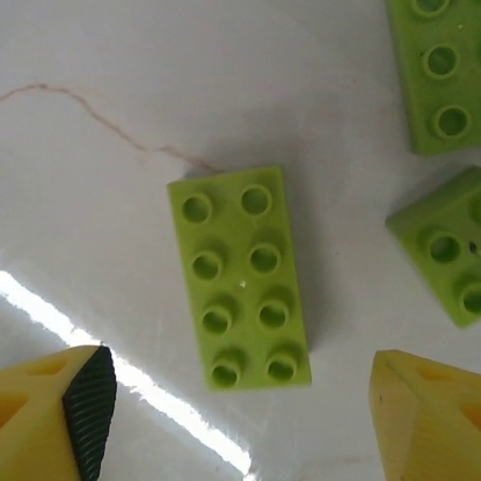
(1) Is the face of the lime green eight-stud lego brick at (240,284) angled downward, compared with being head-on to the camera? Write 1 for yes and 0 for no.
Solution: 1
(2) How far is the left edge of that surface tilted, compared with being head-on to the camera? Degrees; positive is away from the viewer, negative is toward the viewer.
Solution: 5
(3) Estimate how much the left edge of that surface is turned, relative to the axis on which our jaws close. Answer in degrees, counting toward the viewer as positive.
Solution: -5
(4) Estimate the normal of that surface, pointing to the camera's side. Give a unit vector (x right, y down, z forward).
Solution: (-0.09, 0.22, -0.97)
